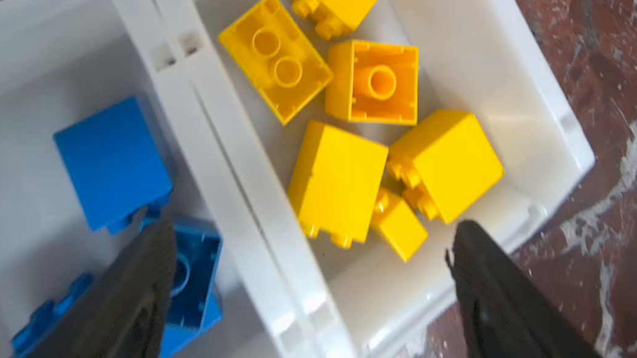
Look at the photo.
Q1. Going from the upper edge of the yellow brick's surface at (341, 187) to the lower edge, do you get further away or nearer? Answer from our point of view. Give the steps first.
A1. Normal (right, down, forward): [0.24, 0.20, -0.95]
Result: further away

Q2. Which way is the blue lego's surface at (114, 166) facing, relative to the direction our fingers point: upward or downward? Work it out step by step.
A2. Normal (right, down, forward): [0.22, 0.21, -0.95]
Fingers: [-0.02, -0.74, 0.67]
Result: up

